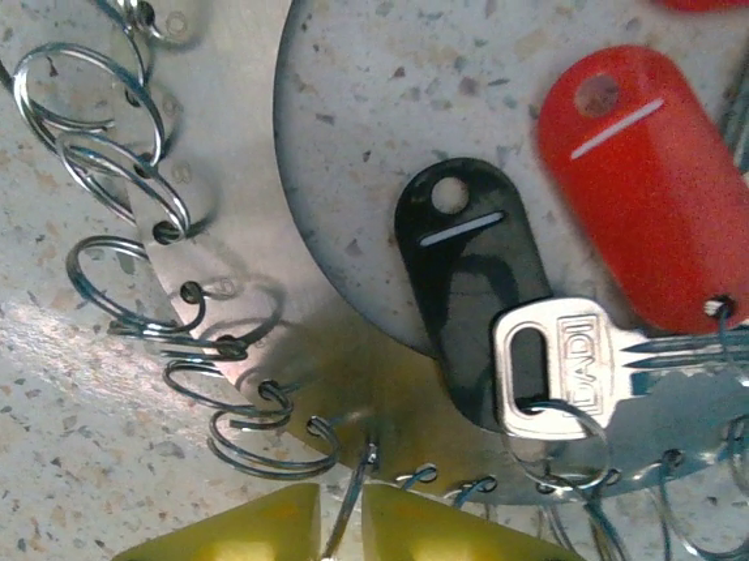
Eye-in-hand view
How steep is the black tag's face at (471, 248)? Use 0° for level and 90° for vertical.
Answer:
8°
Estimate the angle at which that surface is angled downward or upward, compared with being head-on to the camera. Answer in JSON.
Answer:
{"direction": "none", "degrees": 0}
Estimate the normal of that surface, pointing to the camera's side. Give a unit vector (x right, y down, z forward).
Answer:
[-0.01, 0.05, -1.00]
